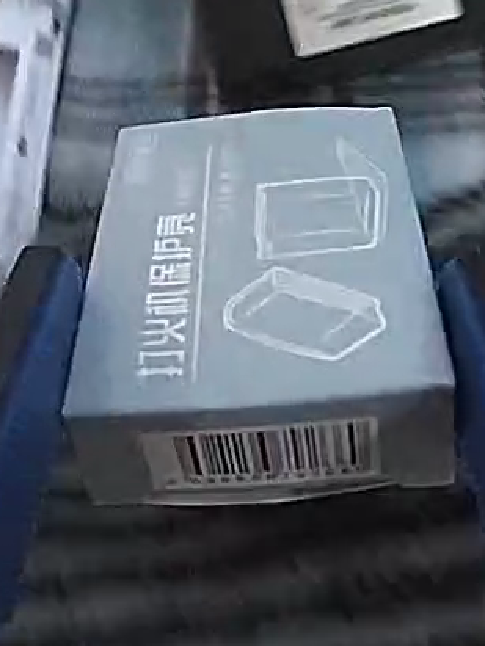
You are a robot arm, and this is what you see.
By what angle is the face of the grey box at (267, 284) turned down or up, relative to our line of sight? up by 45 deg
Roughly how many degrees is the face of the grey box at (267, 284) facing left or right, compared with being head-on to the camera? left by 10 deg
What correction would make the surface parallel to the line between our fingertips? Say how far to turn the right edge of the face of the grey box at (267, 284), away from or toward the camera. turn it away from the camera by 8 deg
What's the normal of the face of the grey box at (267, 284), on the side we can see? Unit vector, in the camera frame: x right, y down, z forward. [-0.13, -0.67, -0.73]
